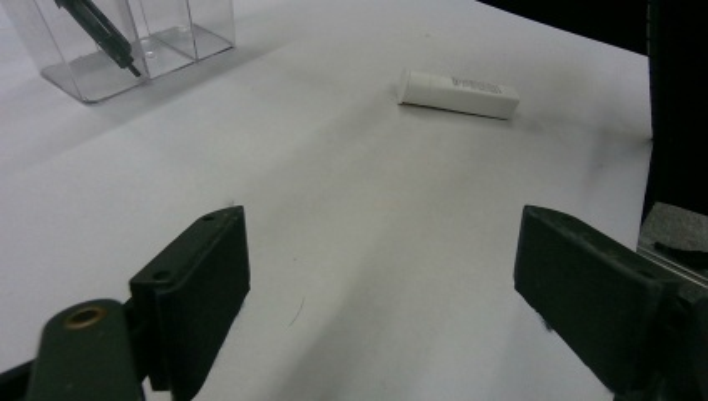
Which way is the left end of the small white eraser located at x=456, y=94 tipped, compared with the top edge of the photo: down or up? Up.
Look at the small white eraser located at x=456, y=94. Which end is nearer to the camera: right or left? Left.
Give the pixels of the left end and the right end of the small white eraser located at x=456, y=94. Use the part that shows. x=399, y=84 and x=517, y=105
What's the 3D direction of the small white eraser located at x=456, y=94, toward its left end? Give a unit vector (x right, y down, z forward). x=-0.98, y=-0.13, z=-0.11
